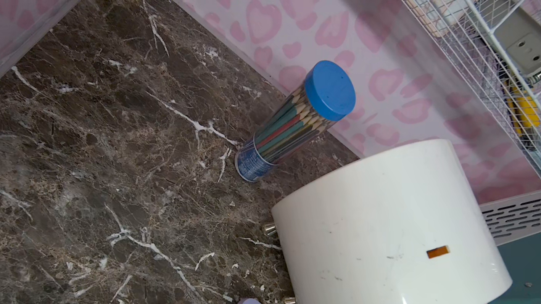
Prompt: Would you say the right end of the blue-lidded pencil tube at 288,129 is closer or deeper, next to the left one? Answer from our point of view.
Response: closer

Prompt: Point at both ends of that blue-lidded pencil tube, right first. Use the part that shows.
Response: 347,75 and 239,175

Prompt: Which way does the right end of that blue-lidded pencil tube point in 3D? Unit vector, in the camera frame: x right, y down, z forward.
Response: x=0.57, y=-0.47, z=-0.68

